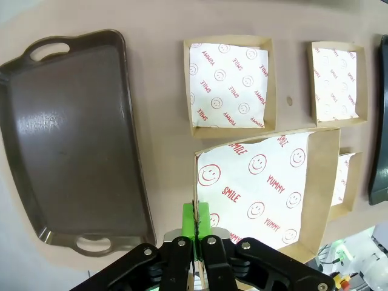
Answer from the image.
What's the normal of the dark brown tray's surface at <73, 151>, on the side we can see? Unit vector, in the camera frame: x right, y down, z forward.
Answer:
(0.04, 0.28, -0.96)
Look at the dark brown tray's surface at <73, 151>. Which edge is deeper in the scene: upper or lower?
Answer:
lower
